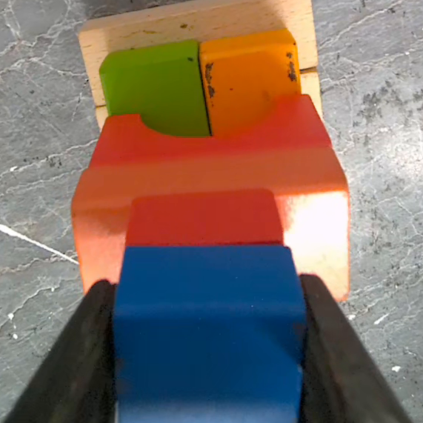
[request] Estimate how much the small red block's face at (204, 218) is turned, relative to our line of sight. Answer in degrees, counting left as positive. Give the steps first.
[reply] Normal (right, down, forward): (-0.03, -0.82, -0.58)
Result: 4
